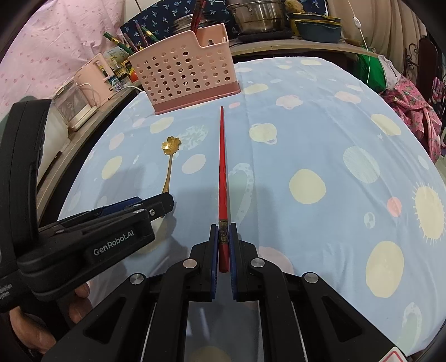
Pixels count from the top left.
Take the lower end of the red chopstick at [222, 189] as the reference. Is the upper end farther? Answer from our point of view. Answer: yes
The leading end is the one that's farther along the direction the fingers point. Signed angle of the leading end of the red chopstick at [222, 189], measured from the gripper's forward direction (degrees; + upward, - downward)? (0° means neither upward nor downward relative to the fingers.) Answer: 34
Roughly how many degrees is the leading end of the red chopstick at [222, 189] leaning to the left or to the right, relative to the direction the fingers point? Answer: to the left by 1 degree
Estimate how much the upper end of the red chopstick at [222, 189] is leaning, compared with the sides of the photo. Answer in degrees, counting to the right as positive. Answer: -1
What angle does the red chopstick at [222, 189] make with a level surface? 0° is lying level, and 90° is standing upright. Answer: 5 degrees
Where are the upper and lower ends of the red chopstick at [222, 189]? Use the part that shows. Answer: [221, 106] and [224, 272]
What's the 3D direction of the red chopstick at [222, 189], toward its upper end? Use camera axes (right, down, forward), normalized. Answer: (-0.01, -0.72, 0.69)
